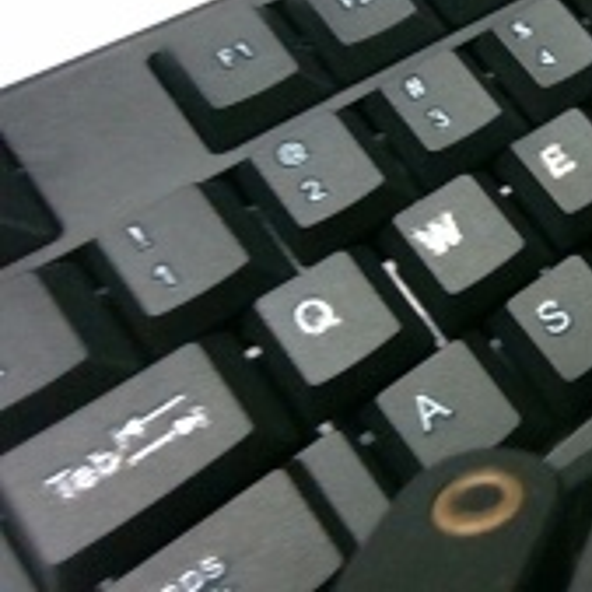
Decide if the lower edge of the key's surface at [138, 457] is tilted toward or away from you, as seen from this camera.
Toward.
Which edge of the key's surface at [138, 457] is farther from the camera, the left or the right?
Left.
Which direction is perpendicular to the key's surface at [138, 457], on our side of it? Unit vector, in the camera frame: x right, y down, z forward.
[-0.27, -0.29, -0.92]
